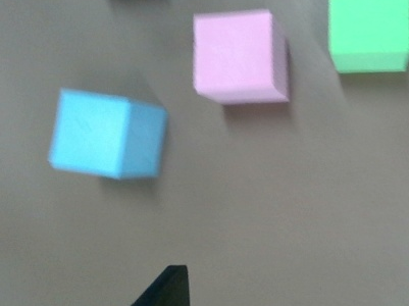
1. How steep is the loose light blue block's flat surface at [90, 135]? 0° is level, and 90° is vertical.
1°
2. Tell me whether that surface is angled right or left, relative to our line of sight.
left
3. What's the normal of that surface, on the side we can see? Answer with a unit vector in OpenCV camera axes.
[-0.38, -0.03, -0.93]
